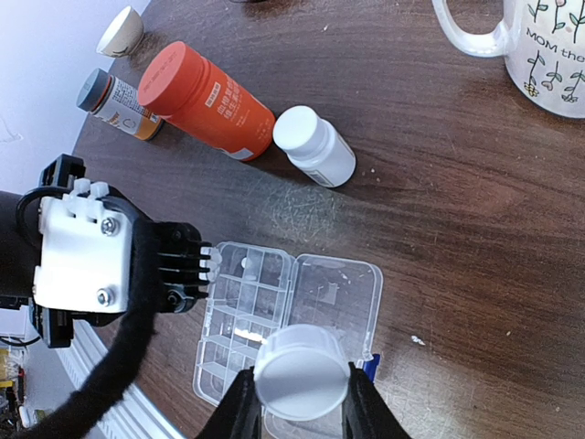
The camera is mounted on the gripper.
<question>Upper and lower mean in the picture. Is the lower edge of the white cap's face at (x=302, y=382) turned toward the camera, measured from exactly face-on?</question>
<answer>no</answer>
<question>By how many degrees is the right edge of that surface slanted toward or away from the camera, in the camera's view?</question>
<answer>2 deg away from the camera</answer>
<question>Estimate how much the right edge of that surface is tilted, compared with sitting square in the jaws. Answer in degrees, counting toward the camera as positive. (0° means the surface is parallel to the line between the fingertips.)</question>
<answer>-1</answer>
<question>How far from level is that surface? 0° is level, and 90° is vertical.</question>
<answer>36 deg</answer>
